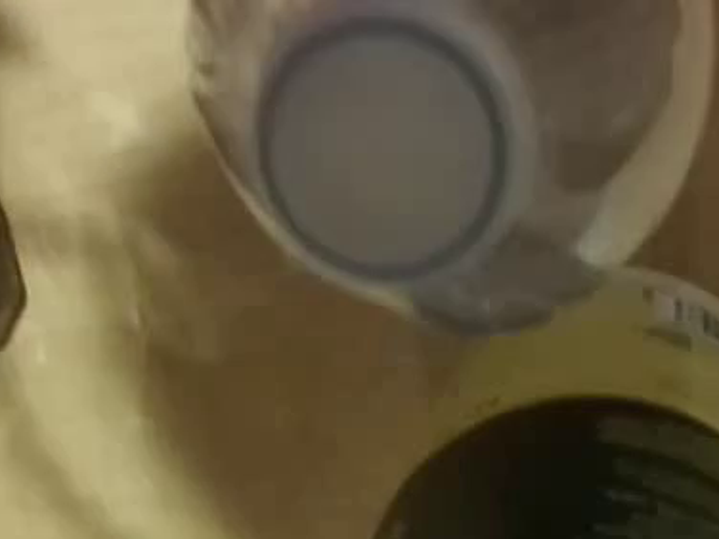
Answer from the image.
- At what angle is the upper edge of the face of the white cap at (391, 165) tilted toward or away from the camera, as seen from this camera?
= 7 deg toward the camera
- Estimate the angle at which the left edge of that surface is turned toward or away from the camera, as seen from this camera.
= 8 deg away from the camera
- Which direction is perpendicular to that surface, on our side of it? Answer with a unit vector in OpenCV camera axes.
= x=-0.15, y=0.18, z=-0.97
